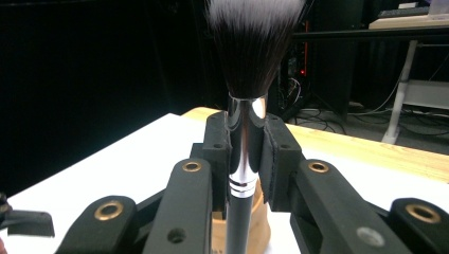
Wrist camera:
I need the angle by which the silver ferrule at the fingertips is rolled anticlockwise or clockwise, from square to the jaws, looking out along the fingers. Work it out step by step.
Ends: lower (242, 197); upper (251, 95)
Axis, upper to lower (right, down, forward): [-0.04, 0.92, 0.39]
Fingers: [-0.01, -0.31, 0.95]
Result: 2 deg clockwise.
